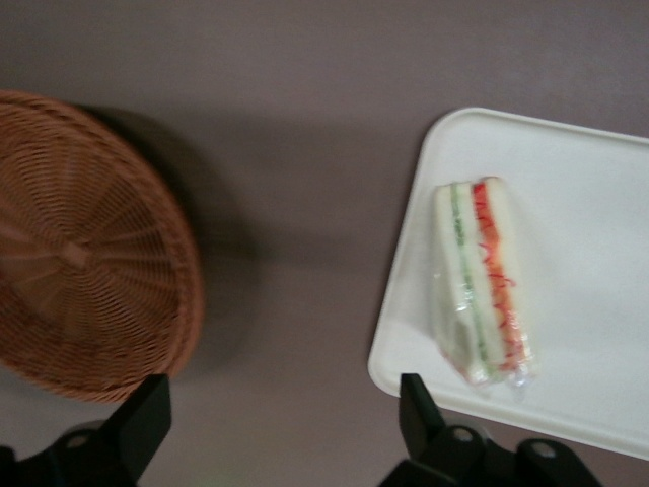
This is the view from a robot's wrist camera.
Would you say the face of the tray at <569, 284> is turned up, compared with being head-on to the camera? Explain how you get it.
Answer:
Normal (right, down, forward): (-0.18, 0.33, -0.93)
Result: no
